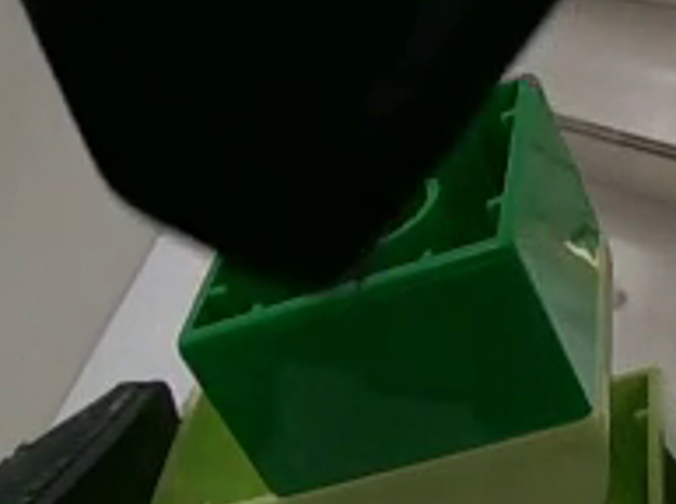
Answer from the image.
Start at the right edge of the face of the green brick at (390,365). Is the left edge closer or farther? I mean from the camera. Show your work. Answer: Normal (right, down, forward): x=-0.18, y=0.51, z=-0.84
Result: farther
